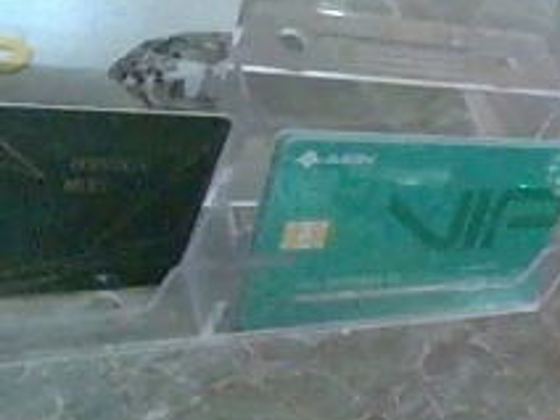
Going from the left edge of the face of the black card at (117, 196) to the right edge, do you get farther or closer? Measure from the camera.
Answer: farther
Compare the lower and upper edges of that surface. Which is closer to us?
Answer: upper
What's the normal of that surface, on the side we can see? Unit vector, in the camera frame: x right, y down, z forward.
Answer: (0.29, 0.68, -0.68)
